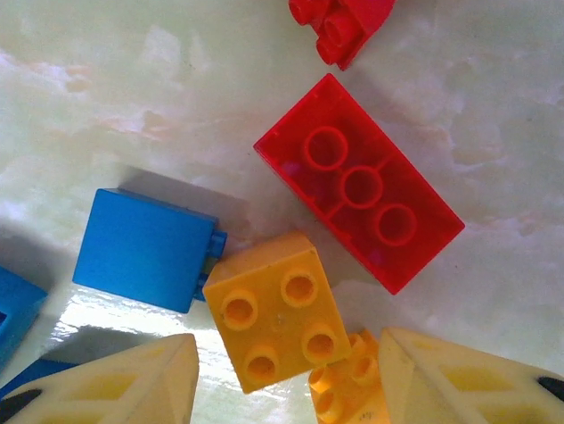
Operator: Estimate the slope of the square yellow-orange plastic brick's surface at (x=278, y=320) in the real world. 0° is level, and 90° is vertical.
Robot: 5 degrees
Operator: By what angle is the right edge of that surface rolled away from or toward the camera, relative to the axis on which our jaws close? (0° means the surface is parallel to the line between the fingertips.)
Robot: 0 degrees
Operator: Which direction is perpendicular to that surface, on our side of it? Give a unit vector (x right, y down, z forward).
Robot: (-0.01, 0.05, -1.00)
